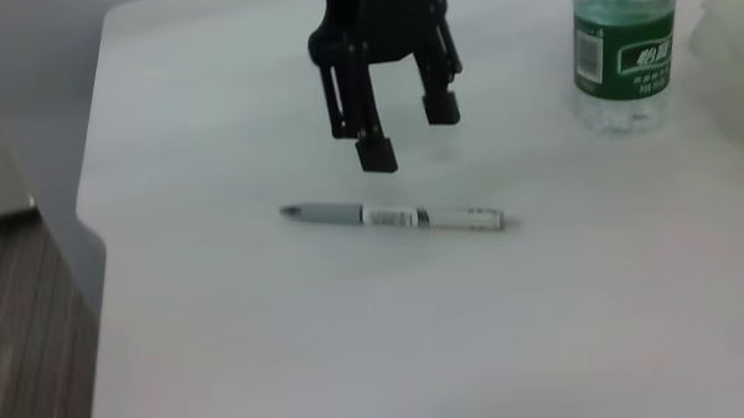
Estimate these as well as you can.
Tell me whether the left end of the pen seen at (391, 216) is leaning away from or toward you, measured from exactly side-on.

Away from me.

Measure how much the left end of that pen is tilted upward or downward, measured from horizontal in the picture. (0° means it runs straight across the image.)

Upward by 3 degrees.

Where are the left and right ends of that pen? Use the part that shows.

(279, 211) and (505, 223)

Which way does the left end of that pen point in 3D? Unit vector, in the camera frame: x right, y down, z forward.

x=-0.97, y=-0.05, z=0.25

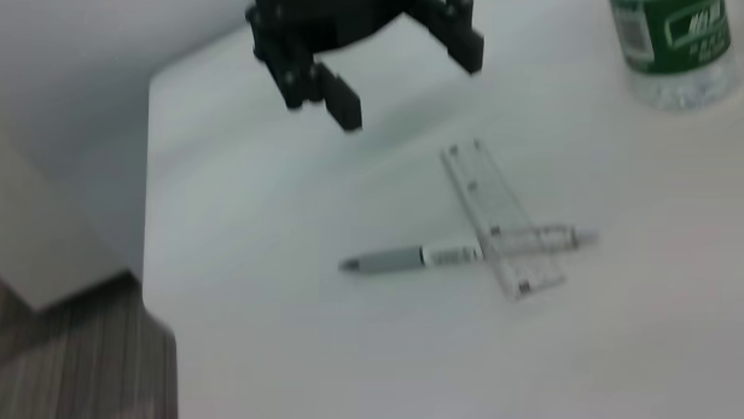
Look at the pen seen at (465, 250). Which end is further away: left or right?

The left end.

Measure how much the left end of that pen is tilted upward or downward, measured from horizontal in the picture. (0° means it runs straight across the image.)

Downward by 8 degrees.

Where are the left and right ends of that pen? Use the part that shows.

(340, 269) and (596, 231)

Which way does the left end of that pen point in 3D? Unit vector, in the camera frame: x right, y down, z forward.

x=-0.92, y=0.16, z=0.35

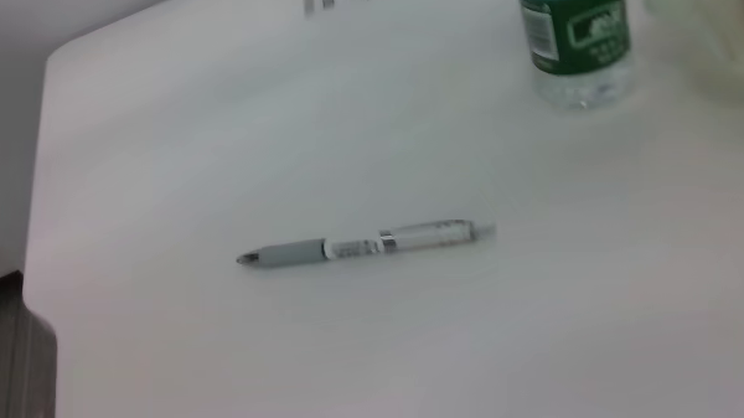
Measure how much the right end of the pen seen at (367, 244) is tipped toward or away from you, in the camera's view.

Toward me by 17 degrees.

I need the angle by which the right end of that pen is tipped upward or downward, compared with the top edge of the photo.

Upward by 8 degrees.

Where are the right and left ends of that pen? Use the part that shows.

(493, 226) and (237, 262)

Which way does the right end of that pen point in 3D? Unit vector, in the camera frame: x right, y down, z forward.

x=0.95, y=-0.14, z=-0.28

